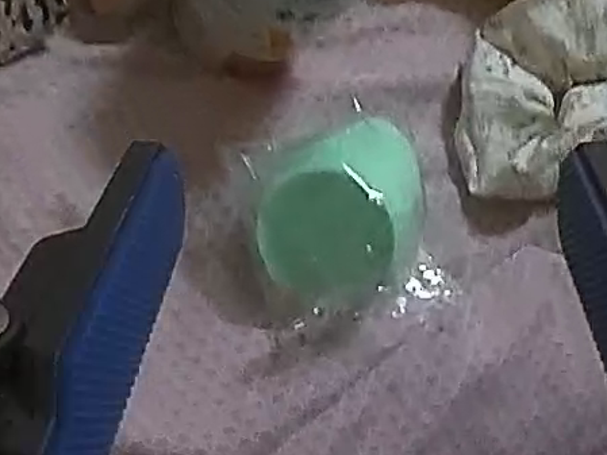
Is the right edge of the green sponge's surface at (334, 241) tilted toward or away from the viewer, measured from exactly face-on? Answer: Toward.
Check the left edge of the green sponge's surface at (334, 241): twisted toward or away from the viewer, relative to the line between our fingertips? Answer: Away.
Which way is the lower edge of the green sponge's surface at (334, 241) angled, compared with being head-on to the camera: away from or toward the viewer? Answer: Away.
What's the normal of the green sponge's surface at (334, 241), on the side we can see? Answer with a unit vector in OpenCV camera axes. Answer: (-0.24, 0.29, -0.93)
